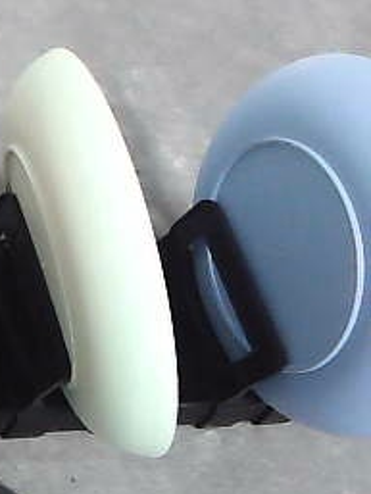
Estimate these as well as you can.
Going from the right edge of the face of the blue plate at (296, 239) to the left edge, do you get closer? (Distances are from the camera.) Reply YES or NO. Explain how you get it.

Normal (right, down, forward): (-0.84, 0.08, -0.53)
Result: NO

